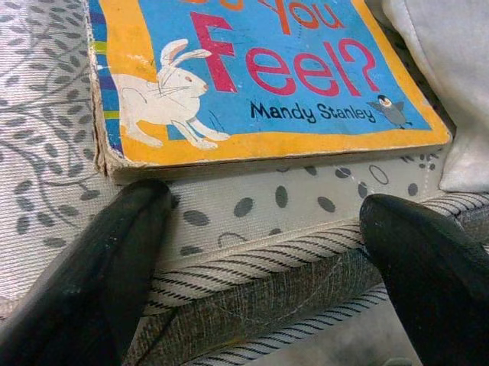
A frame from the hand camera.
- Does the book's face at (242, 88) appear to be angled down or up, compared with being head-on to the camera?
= Up
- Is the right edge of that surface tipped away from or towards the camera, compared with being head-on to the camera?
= Away from the camera
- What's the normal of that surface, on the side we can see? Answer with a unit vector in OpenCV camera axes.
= (0.35, -0.44, -0.82)
